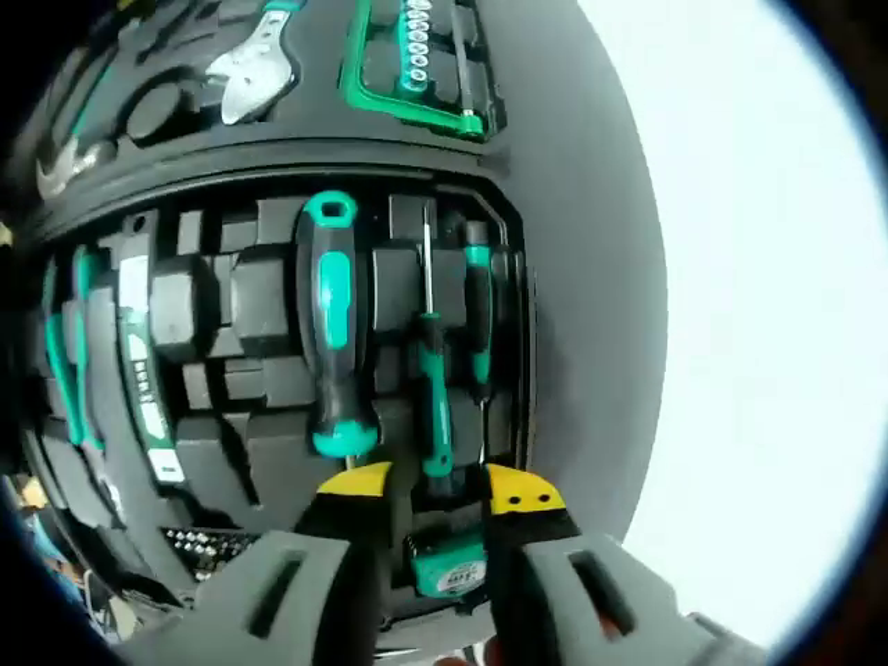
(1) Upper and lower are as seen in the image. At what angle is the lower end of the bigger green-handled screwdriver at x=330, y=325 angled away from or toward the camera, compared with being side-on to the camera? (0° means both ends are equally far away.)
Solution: 3° away from the camera.
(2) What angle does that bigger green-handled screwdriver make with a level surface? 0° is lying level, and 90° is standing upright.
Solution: 0°.
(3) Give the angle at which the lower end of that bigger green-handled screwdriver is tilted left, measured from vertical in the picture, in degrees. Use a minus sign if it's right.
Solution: -6
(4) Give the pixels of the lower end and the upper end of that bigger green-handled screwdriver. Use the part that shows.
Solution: x=351, y=458 and x=325, y=190
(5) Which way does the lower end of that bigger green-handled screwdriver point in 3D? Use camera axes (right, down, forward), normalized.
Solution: x=0.07, y=0.99, z=0.11
